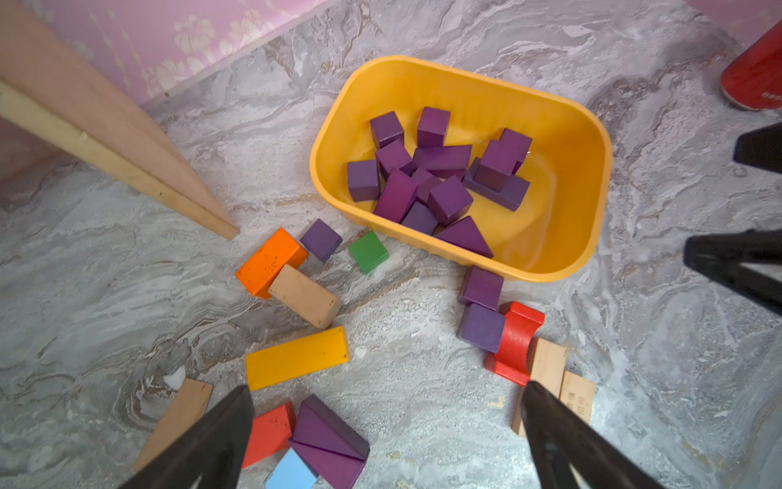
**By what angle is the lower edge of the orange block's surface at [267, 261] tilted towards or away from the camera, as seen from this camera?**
16 degrees towards

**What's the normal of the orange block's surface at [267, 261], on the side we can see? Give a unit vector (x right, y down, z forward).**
x=-0.05, y=-0.29, z=-0.95

